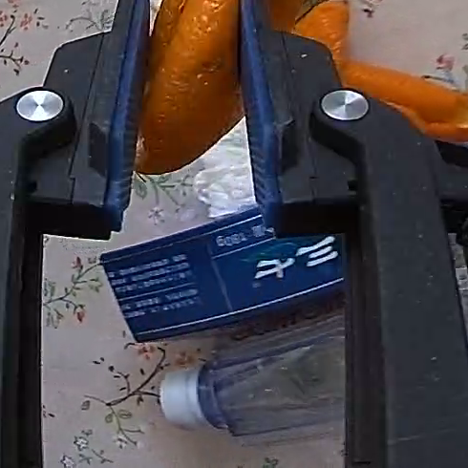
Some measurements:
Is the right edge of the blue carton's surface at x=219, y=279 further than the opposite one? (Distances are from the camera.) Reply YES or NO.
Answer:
NO
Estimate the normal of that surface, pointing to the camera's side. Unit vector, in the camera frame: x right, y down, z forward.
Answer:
x=-0.34, y=0.07, z=-0.94
